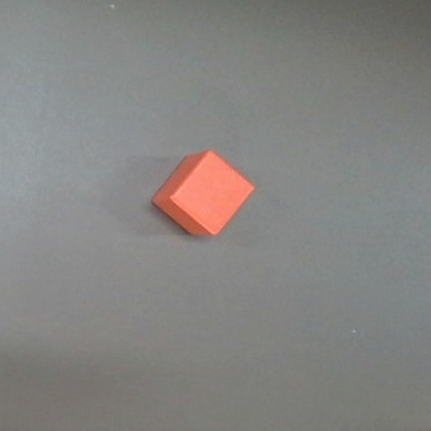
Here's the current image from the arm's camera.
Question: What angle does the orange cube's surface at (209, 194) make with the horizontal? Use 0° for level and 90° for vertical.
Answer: 1°

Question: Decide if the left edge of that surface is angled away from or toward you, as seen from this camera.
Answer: toward

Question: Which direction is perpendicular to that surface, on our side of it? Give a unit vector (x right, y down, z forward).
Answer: (0.40, 0.02, -0.92)

